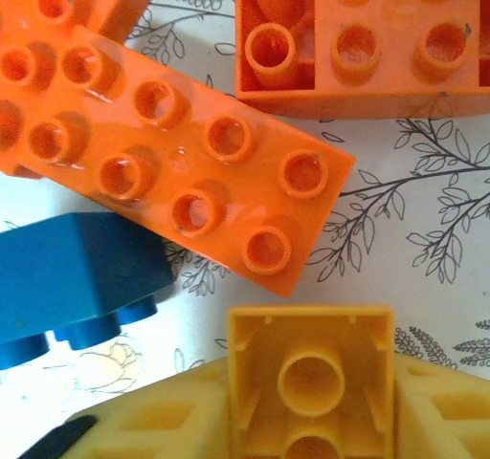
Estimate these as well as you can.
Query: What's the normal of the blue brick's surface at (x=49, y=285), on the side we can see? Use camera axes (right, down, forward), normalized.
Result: (-0.23, 0.05, -0.97)
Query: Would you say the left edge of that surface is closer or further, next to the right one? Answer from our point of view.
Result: Further
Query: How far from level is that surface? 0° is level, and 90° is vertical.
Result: 1°
